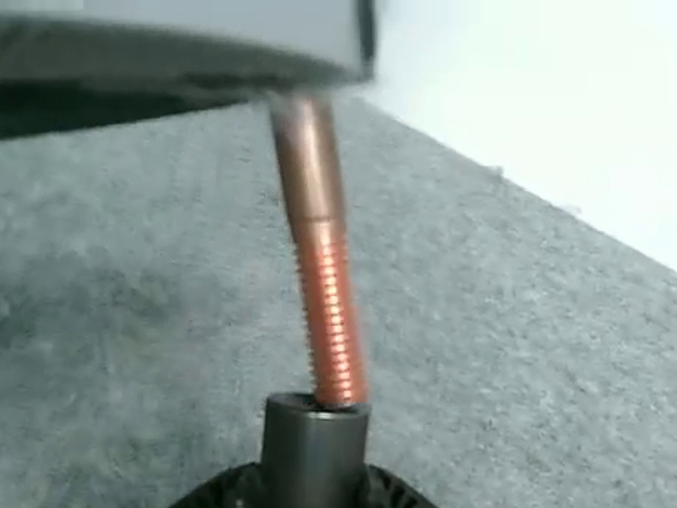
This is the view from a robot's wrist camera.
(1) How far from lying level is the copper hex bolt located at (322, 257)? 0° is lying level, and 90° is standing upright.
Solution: 56 degrees
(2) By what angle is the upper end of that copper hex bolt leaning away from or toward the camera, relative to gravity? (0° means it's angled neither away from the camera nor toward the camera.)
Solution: away by 28 degrees
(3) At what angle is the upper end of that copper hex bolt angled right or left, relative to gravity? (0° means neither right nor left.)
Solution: left by 24 degrees
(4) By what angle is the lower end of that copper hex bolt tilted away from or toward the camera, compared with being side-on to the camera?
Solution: away by 6 degrees
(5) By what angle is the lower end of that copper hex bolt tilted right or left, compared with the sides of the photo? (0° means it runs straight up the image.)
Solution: right by 8 degrees
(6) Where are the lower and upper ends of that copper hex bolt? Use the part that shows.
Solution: (343, 407) and (300, 96)
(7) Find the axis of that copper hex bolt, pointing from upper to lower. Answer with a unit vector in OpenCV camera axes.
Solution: [0.13, 0.99, 0.09]
